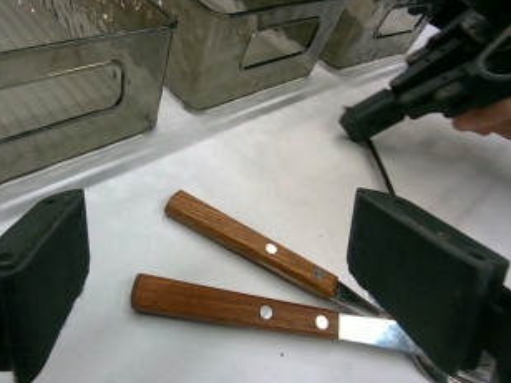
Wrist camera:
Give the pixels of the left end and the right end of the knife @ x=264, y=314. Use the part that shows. x=132, y=291 and x=421, y=340
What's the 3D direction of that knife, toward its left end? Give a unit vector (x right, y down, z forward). (-0.95, -0.19, -0.25)
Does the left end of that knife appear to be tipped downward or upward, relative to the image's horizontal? up
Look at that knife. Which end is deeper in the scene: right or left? right
